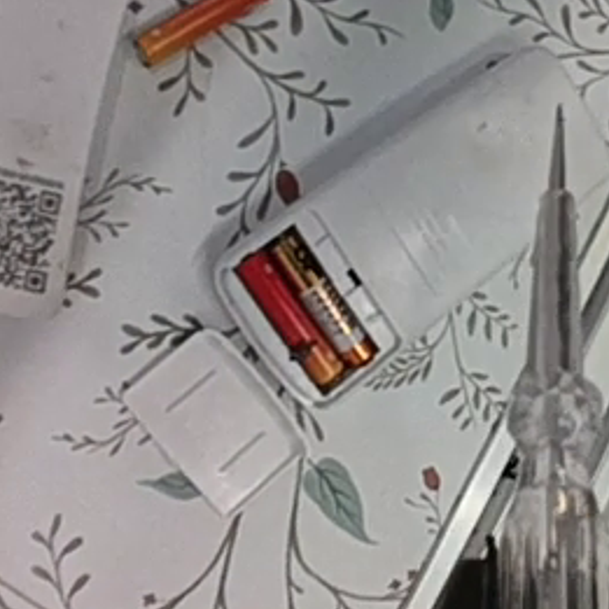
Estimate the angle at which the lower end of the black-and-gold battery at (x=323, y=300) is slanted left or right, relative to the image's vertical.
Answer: right by 35 deg
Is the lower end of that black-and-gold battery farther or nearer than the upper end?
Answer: farther
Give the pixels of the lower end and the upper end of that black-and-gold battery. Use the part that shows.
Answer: (x=368, y=363) and (x=279, y=236)
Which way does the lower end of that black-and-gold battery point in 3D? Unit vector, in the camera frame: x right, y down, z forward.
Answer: (0.56, 0.79, 0.23)
